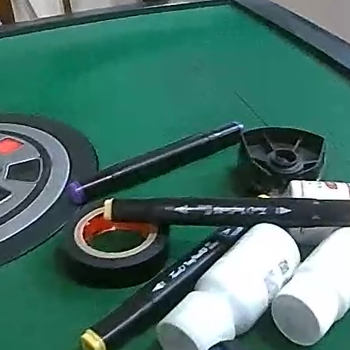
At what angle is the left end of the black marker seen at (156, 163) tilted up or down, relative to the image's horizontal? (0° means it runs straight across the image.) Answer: down by 21°
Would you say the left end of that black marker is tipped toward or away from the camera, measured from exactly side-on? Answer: toward
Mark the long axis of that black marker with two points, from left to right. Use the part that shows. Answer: (69, 196) and (243, 129)
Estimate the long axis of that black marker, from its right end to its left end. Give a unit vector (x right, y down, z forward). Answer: x=-0.83, y=0.33, z=-0.45
